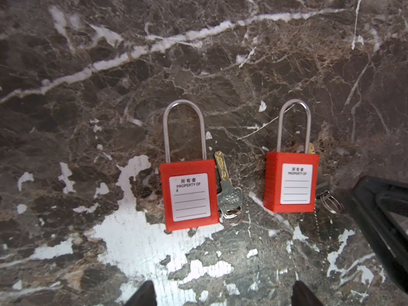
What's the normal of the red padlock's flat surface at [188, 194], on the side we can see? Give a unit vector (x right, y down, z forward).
x=0.14, y=-0.01, z=-0.99
